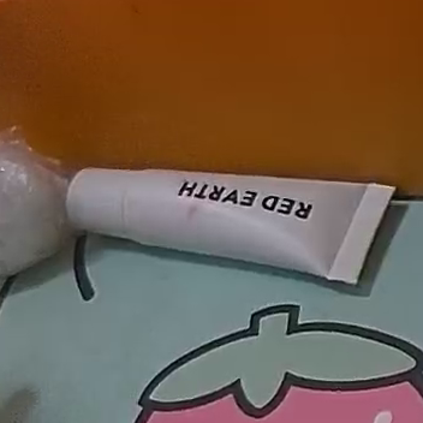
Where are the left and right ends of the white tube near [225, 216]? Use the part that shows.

[67, 196] and [385, 237]

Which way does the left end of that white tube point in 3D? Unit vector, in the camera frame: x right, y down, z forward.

(-0.87, -0.12, 0.48)

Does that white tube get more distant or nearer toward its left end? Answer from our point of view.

more distant

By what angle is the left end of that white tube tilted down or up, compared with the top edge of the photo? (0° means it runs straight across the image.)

up by 7°

